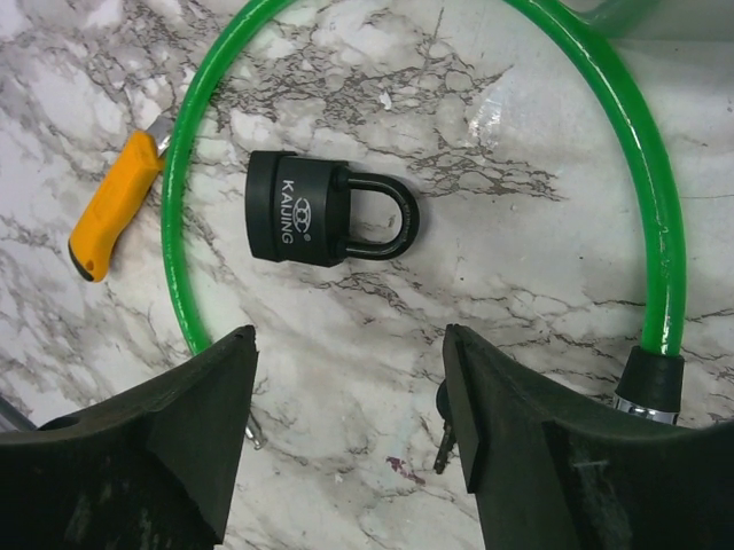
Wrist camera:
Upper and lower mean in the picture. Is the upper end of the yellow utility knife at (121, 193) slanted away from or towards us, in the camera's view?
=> Towards.
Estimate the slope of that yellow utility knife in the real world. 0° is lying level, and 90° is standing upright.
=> 5 degrees.
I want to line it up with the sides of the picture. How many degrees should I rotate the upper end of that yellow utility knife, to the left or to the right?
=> Turn it left by 31 degrees.
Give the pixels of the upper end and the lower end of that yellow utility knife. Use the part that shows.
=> (168, 115) and (73, 274)
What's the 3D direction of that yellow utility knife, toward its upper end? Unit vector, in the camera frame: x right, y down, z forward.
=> x=0.66, y=-0.62, z=-0.42
